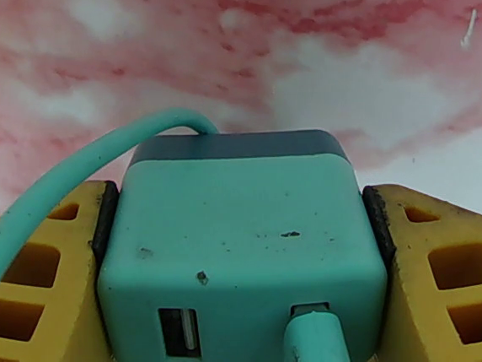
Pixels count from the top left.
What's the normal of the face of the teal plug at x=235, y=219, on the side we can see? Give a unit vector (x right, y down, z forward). [-0.04, -0.74, -0.67]
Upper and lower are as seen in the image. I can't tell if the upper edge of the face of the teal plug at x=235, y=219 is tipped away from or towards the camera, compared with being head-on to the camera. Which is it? away
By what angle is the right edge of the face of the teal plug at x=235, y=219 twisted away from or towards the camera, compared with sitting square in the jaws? 3° towards
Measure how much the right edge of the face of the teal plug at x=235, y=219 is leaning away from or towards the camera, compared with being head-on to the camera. 3° towards
